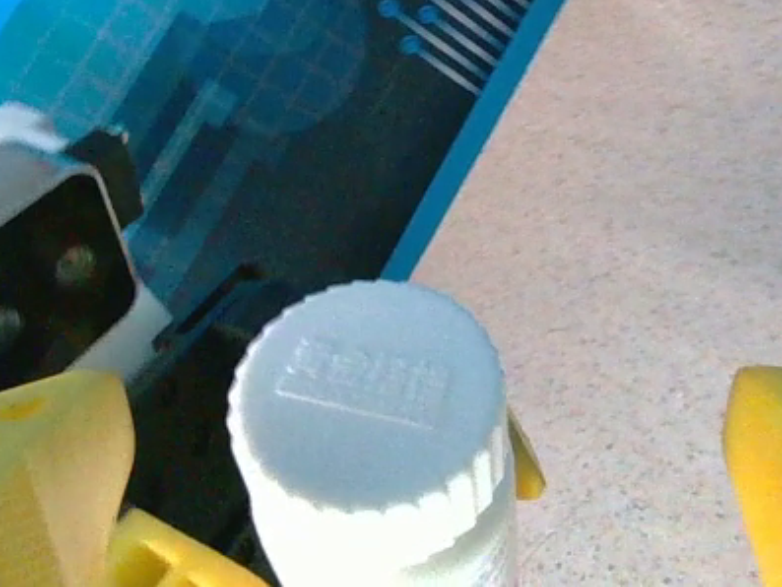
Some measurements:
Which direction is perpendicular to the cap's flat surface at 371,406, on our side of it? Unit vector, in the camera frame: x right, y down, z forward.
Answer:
x=-0.11, y=-0.62, z=-0.78
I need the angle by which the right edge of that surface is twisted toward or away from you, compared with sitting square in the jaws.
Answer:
toward me by 4°
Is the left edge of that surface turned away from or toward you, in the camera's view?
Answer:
away from me
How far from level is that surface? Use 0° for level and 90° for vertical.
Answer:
45°
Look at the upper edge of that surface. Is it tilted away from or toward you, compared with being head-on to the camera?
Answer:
away from me
